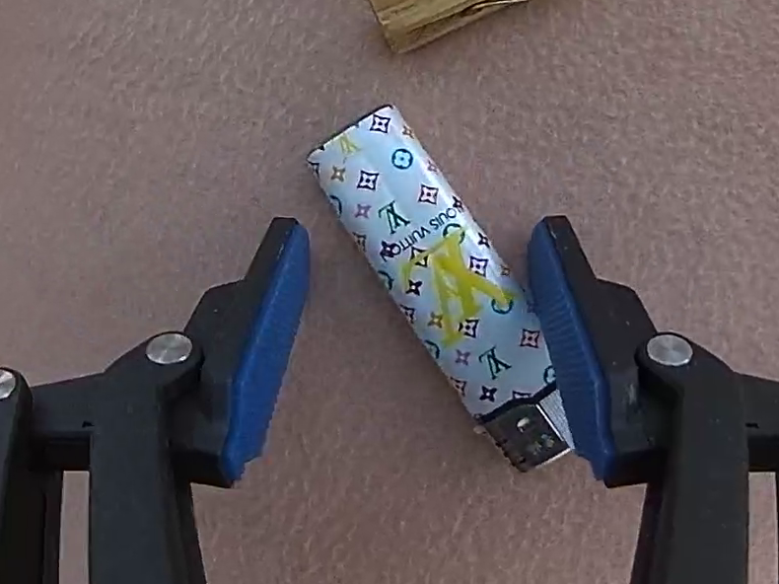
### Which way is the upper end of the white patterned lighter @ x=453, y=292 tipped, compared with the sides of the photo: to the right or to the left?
left

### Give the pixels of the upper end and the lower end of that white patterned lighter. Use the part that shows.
x=351, y=123 and x=559, y=456

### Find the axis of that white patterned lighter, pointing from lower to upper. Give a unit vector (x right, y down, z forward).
[-0.51, -0.86, 0.02]

